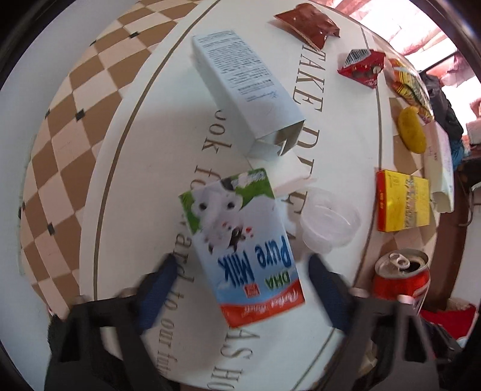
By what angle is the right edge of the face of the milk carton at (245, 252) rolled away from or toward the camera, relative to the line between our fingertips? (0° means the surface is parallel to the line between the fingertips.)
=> 3 degrees away
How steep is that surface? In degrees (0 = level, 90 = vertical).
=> 2 degrees
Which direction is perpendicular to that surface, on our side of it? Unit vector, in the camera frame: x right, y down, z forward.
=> (0.06, -0.07, -1.00)
